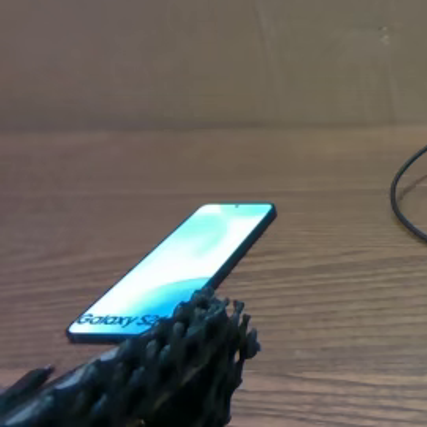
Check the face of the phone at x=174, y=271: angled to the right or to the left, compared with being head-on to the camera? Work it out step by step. Normal (right, down, forward): (-0.30, -0.84, -0.45)
Result: To the left
